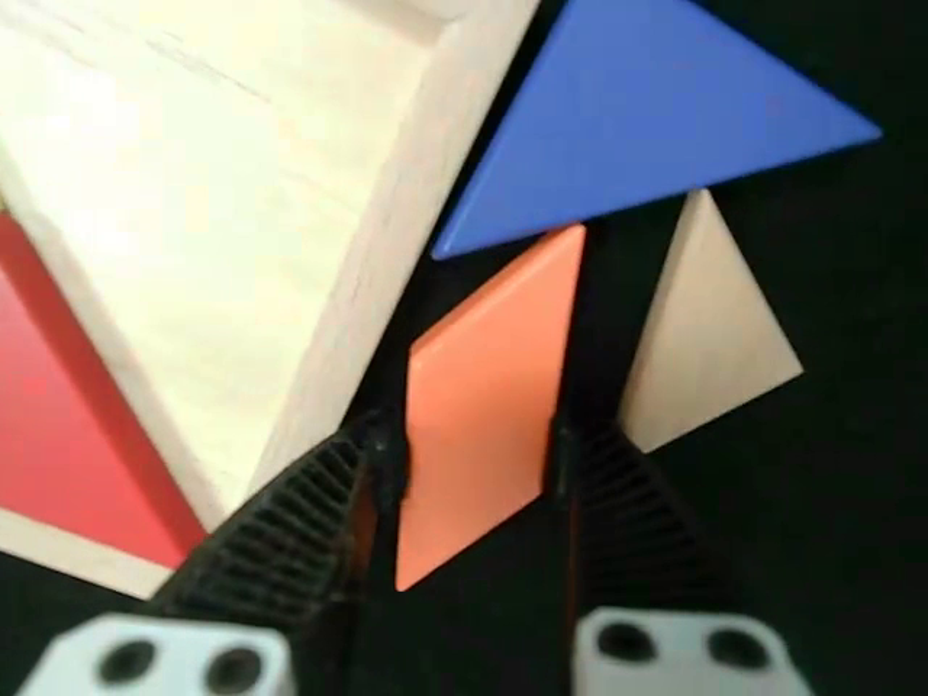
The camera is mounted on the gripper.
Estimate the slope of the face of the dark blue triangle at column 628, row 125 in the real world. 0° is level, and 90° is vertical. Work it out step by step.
Normal (right, down, forward): [0.04, 0.37, -0.93]
Up: [0.04, 0.37, -0.93]
Result: 0 degrees.
